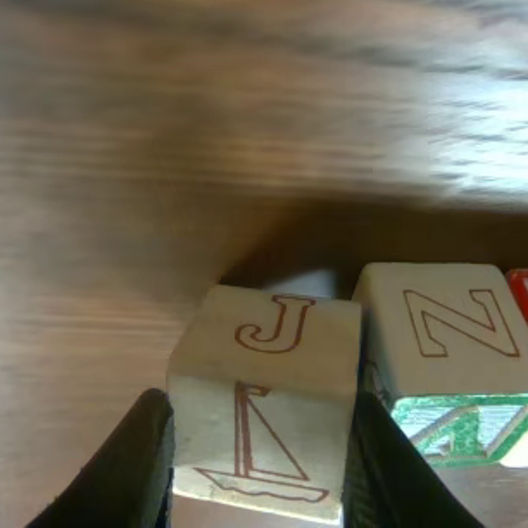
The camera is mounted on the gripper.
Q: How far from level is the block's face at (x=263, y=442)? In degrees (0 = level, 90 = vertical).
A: 28°
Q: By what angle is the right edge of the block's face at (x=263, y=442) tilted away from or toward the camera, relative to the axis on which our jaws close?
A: toward the camera by 7°
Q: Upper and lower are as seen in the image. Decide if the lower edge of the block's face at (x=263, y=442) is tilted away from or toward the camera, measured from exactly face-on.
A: away from the camera
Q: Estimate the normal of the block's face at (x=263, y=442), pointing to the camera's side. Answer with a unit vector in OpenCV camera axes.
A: x=-0.12, y=0.38, z=-0.92
